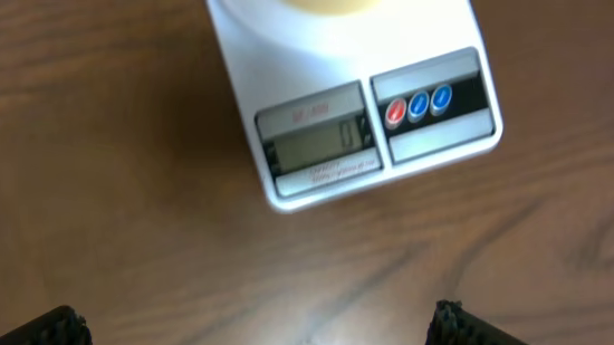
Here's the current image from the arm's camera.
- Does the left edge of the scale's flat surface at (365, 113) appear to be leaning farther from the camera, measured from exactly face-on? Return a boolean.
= False
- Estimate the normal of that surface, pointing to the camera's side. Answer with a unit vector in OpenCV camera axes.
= x=0.14, y=-0.01, z=-0.99
